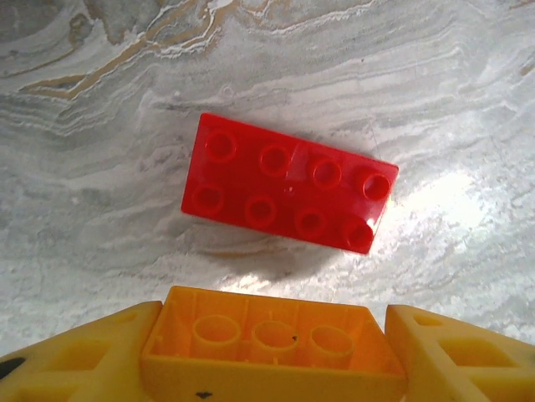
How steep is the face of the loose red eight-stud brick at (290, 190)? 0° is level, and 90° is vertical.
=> 2 deg
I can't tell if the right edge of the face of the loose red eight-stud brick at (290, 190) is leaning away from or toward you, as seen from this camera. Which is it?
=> away from me
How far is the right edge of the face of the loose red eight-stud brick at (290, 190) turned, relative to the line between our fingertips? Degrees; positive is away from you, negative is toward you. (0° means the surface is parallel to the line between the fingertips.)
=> 6
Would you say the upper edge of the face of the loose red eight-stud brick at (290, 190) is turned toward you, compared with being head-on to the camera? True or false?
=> true
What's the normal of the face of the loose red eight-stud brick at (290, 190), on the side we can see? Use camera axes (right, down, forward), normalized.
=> [0.08, 0.23, -0.97]
